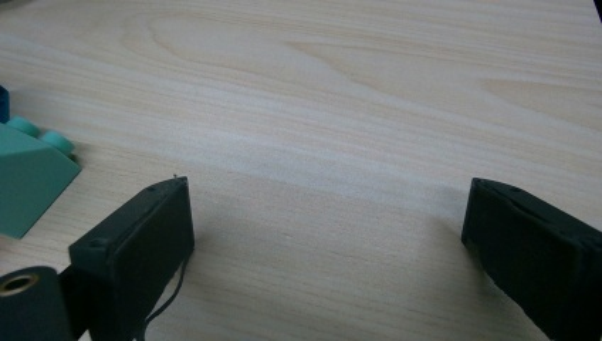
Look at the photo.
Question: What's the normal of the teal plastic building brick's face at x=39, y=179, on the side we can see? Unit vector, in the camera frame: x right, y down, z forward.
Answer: [0.91, 0.32, -0.27]

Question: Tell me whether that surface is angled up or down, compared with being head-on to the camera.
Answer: Down.

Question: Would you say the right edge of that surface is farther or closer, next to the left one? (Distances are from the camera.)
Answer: Farther.

